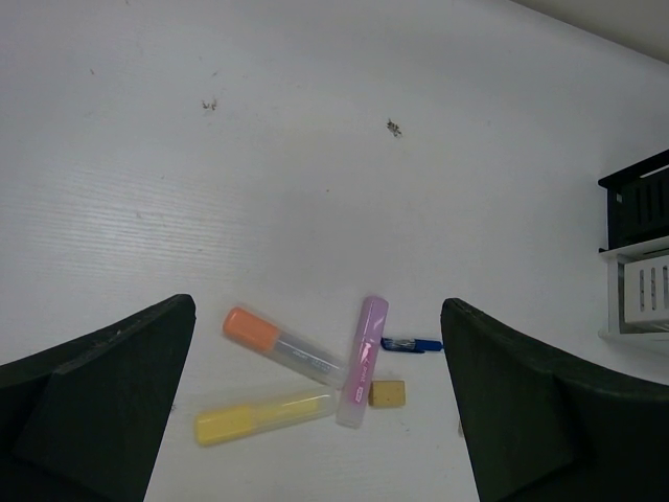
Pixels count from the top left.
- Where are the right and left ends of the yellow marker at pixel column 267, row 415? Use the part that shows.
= column 335, row 399 and column 195, row 432
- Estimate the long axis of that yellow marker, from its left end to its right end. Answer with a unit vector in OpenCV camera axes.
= (0.89, -0.05, 0.46)
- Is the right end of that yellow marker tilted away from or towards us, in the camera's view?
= away from us
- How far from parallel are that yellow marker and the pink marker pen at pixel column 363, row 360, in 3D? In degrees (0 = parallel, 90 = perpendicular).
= 65°
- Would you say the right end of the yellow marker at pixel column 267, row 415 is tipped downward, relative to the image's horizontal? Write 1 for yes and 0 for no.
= 0
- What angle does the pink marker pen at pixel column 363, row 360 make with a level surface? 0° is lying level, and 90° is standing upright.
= 0°
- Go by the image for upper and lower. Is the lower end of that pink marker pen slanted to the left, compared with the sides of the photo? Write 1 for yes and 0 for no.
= 1
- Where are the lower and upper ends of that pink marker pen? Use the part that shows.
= column 348, row 426 and column 377, row 297
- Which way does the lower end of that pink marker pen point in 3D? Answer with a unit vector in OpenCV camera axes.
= (-0.25, 0.91, -0.34)
